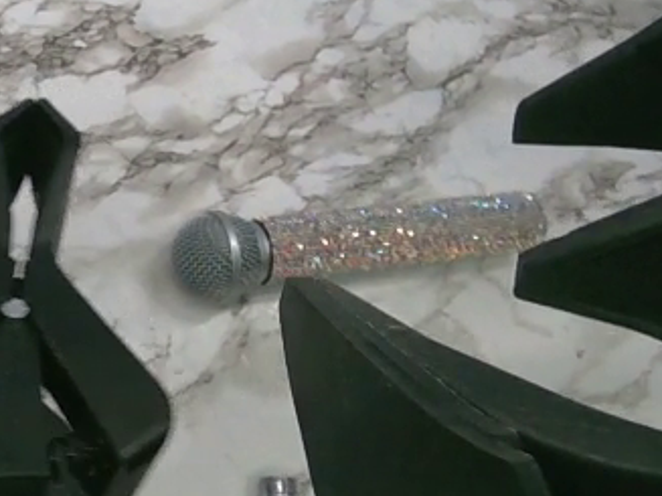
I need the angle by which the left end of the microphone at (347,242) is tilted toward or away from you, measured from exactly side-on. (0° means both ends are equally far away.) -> 35° toward
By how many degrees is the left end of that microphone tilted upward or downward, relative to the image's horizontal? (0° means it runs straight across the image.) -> 7° down
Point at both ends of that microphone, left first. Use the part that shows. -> (172,262) and (545,219)
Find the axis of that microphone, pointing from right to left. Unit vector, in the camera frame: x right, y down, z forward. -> (-0.84, 0.11, -0.53)
